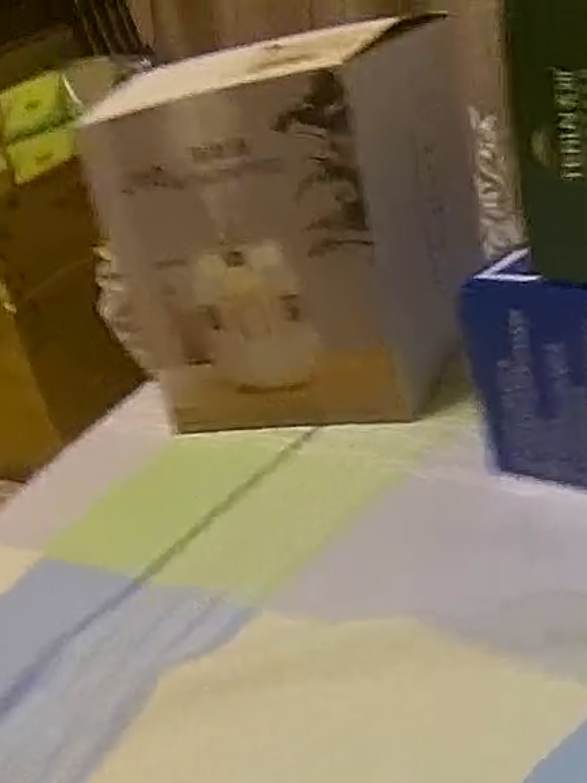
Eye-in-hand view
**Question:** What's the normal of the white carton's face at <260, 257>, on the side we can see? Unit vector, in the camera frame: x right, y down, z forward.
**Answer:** [-0.41, 0.50, -0.76]

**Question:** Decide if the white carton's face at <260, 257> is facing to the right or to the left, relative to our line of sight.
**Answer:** Left.

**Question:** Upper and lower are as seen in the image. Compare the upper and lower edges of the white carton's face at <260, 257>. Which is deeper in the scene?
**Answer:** Lower.

